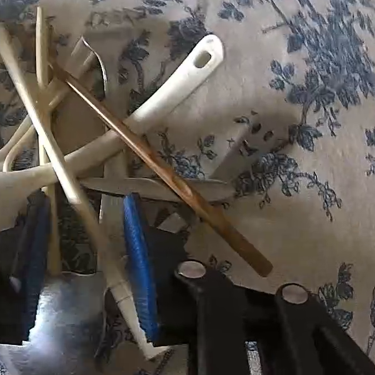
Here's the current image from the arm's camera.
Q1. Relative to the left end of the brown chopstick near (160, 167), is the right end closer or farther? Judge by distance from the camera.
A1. closer

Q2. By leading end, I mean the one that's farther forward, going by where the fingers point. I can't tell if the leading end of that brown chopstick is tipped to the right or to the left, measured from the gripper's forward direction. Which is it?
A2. to the left

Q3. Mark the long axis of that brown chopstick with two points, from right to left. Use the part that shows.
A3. (269, 273) and (49, 61)

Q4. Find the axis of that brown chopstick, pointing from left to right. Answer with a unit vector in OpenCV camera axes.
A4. x=0.70, y=0.67, z=-0.24

